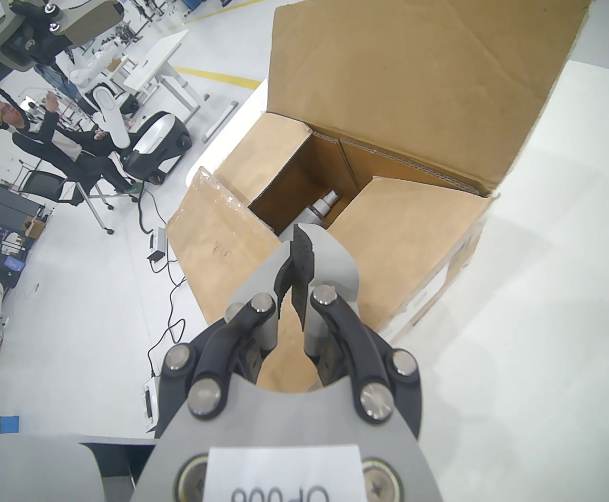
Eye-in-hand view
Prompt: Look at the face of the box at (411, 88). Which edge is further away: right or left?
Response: The left edge

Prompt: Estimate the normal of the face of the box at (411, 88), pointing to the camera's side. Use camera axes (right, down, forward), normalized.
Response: x=-0.78, y=0.23, z=-0.58

